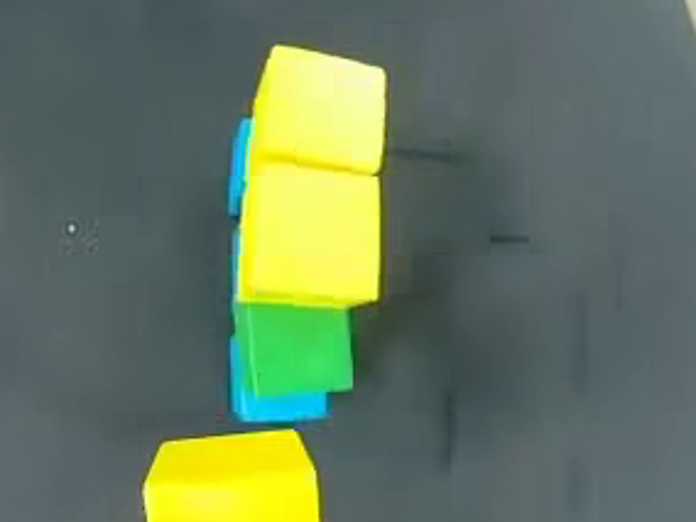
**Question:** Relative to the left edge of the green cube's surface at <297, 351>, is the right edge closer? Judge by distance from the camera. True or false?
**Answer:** False

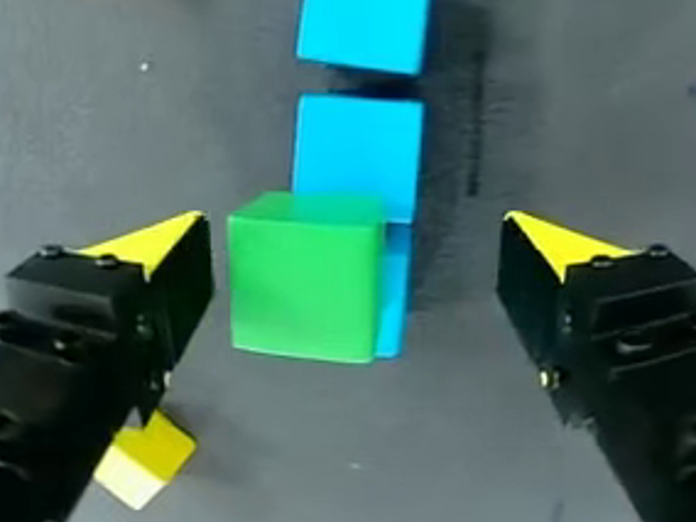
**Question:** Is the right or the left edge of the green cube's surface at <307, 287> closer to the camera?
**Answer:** Right

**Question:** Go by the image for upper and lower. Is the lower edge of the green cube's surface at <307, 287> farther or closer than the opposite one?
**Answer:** Farther

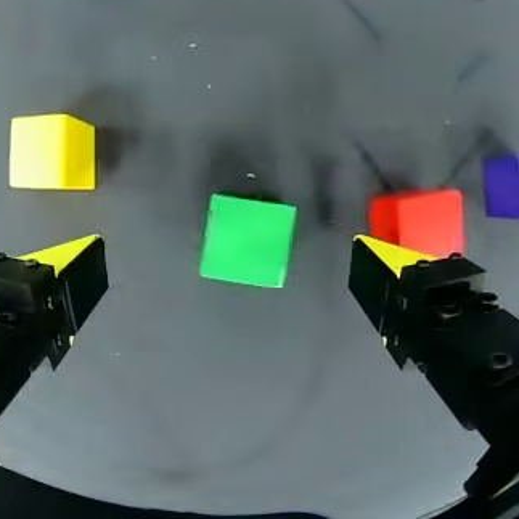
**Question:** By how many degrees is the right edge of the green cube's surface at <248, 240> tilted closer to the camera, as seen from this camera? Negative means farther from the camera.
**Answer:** -1

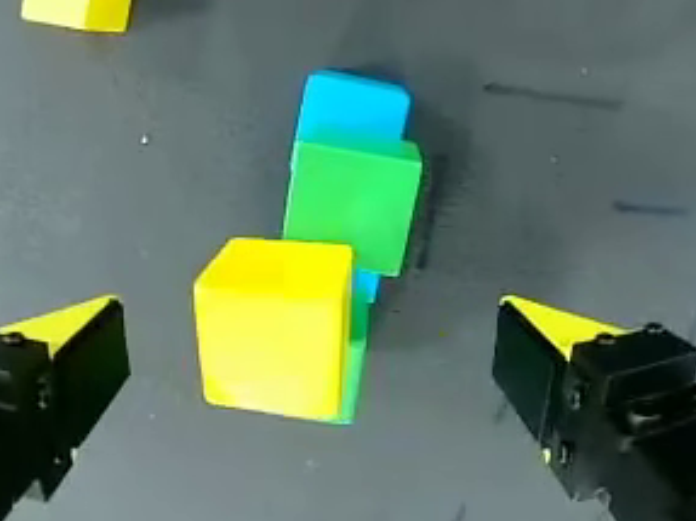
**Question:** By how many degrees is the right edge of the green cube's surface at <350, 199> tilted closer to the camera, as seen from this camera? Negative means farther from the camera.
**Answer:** 5

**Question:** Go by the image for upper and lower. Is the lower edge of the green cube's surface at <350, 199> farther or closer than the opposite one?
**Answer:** Farther

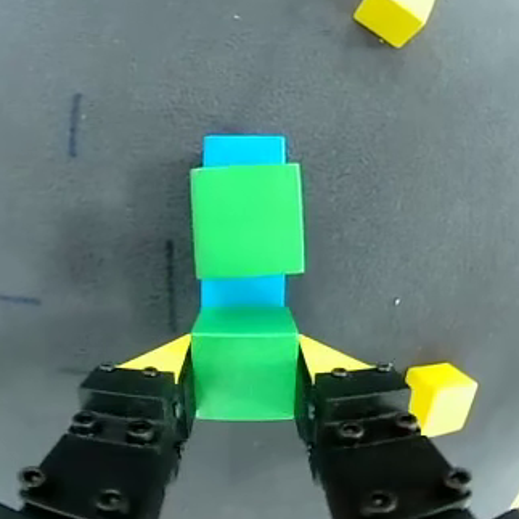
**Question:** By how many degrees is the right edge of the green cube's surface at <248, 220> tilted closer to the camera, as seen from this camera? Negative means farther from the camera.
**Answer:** -3

